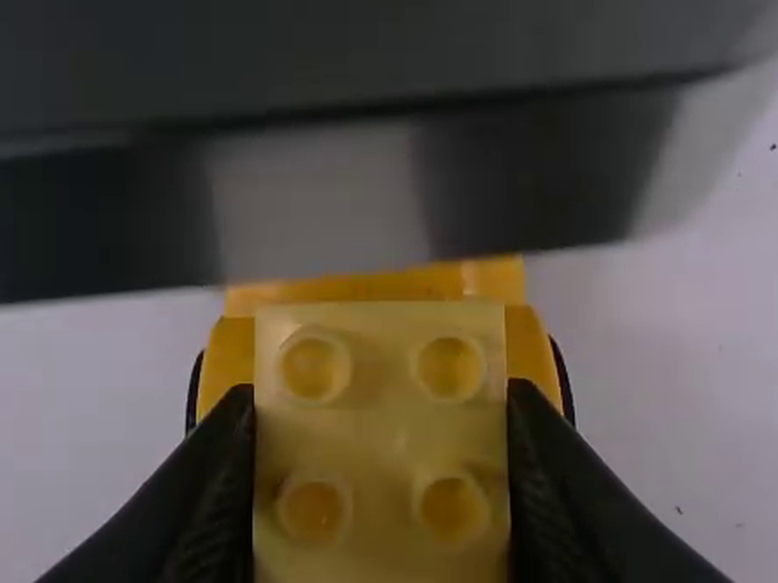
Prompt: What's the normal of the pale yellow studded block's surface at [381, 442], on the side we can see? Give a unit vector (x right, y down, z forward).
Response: [0.04, -0.06, -1.00]

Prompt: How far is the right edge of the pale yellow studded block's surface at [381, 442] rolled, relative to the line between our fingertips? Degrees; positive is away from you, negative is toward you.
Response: 2

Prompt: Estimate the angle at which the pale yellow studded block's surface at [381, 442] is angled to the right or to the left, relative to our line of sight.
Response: Right by 1 degree.

